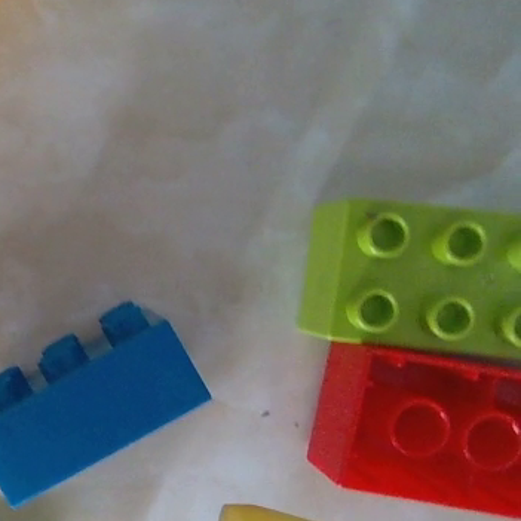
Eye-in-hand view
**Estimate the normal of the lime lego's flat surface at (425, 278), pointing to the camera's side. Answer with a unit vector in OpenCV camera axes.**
x=0.27, y=-0.01, z=-0.96

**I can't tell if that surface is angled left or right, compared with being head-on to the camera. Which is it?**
right

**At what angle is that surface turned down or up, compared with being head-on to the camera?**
down by 2 deg

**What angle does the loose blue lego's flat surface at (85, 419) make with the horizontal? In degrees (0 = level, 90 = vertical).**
2 deg

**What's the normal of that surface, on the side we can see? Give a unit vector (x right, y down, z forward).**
x=0.31, y=0.01, z=-0.95

